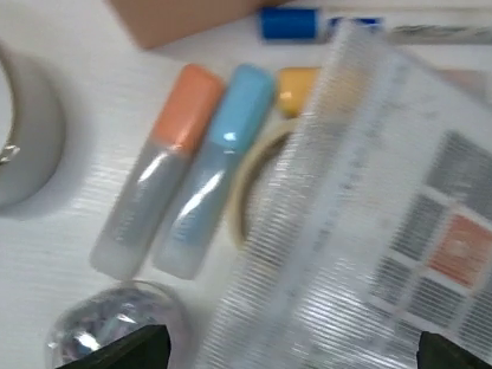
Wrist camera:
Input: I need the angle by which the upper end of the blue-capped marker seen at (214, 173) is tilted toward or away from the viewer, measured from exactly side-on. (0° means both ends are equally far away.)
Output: toward by 2 deg
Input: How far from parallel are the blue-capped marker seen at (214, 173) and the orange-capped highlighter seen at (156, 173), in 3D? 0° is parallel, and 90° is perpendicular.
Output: 3 deg
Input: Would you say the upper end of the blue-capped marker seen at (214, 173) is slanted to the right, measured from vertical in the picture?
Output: yes
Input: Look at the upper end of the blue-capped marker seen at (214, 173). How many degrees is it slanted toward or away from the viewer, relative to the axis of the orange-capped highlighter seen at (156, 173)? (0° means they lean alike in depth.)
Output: 0 deg
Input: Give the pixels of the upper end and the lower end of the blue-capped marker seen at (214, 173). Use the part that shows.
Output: (260, 68) and (170, 273)
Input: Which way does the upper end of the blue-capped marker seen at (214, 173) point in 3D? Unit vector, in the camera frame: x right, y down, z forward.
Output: x=0.42, y=-0.91, z=-0.02
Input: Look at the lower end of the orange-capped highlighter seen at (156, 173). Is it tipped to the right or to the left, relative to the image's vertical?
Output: left
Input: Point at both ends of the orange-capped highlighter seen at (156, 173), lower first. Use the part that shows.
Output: (107, 274) and (206, 70)
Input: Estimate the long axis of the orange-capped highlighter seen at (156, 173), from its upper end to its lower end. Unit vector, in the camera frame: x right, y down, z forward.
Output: x=-0.47, y=0.88, z=0.02
